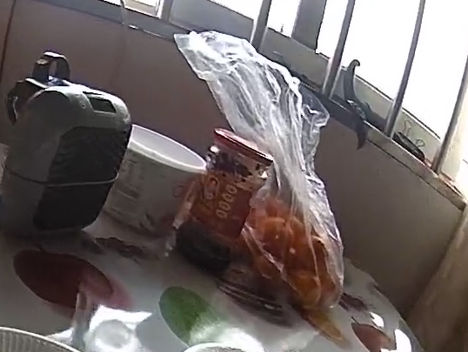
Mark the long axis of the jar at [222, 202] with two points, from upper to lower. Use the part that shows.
[244, 139] and [196, 264]
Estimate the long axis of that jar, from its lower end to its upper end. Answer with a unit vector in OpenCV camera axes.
[0.39, -0.90, -0.17]
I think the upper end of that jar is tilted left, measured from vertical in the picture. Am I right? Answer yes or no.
No.
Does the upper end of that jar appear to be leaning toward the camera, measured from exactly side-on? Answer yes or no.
Yes.
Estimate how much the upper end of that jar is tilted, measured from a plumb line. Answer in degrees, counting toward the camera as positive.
-2
